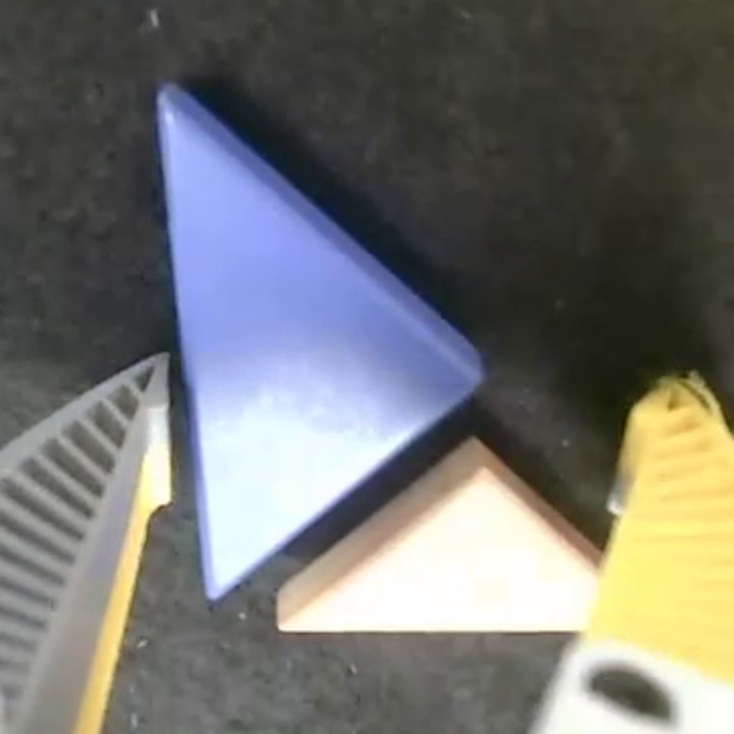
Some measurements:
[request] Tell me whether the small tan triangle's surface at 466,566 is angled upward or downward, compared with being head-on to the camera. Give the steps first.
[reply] Normal (right, down, forward): [0.10, 0.53, -0.84]
Result: Downward.
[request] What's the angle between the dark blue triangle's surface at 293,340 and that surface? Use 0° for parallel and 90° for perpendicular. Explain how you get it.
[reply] Normal (right, down, forward): [0.07, 0.47, -0.88]
Other normal: [0.10, 0.53, -0.84]
Result: 4°.
